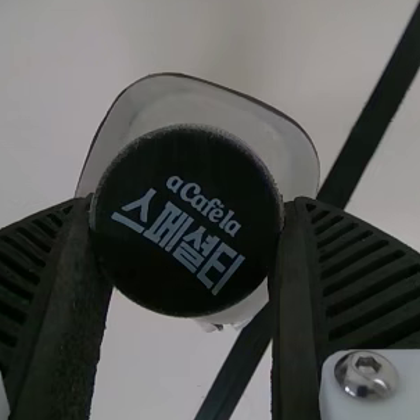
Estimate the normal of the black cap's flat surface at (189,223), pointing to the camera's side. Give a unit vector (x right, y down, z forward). (-0.05, 0.14, -0.99)
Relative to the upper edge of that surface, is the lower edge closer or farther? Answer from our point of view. farther
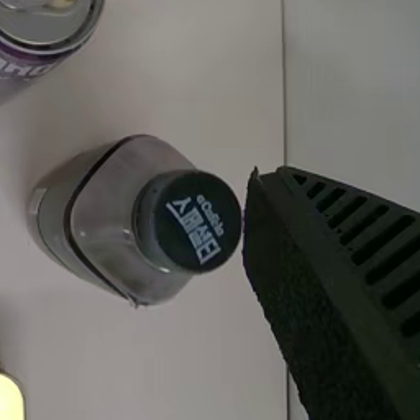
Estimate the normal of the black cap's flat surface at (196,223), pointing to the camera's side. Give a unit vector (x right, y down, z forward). (0.45, 0.02, -0.89)
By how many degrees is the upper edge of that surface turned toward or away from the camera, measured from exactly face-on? 3° toward
